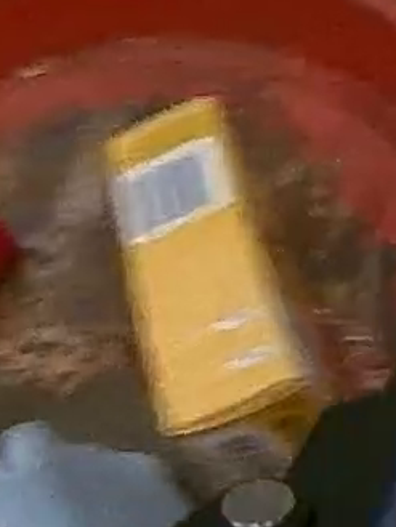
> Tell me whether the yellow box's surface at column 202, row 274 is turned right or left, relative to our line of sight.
left
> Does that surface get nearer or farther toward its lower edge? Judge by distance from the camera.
nearer
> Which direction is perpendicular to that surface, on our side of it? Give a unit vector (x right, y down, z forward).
(-0.45, -0.52, -0.73)
